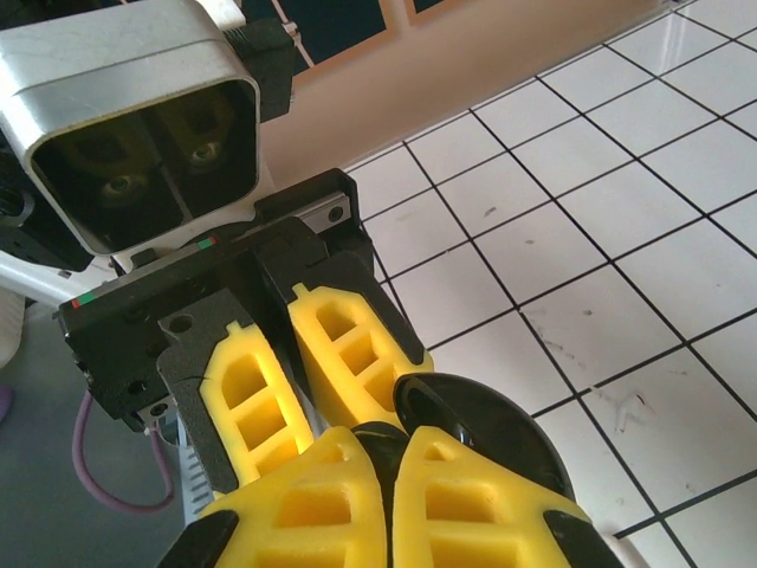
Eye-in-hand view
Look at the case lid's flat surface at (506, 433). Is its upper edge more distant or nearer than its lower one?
More distant.
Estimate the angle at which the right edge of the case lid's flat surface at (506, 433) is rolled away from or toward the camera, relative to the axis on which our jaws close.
3 degrees away from the camera.
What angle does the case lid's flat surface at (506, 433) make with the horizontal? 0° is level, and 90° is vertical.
21 degrees.
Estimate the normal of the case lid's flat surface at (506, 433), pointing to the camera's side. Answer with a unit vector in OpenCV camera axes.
(0.03, -0.71, -0.70)
